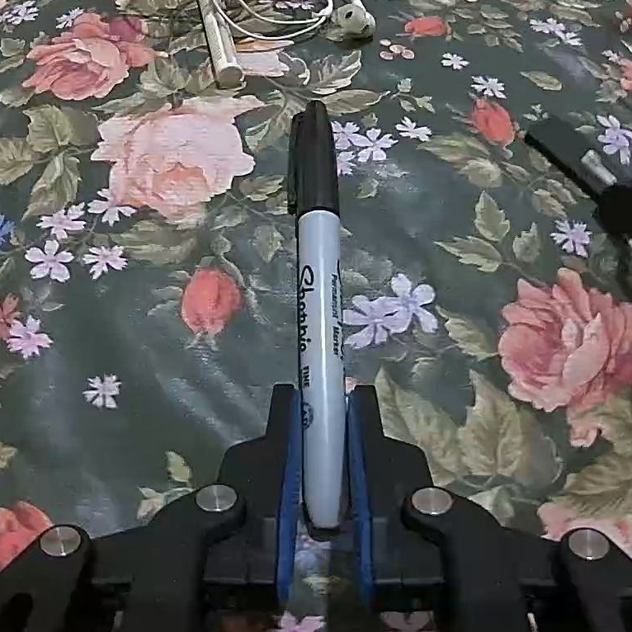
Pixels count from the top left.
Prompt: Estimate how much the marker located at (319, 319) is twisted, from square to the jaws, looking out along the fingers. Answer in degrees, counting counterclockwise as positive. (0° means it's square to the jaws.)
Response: 3

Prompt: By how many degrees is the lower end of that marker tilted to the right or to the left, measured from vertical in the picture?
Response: 2 deg to the right

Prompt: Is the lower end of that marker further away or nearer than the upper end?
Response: nearer

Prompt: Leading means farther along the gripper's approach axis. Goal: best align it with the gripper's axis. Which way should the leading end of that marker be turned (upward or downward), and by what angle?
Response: turn it 48 deg downward

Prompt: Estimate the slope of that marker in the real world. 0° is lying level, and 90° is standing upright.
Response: 0 deg

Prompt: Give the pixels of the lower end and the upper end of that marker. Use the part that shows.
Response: (326, 537) and (314, 101)

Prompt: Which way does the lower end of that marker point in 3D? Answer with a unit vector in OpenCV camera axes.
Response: [0.02, 0.92, -0.38]

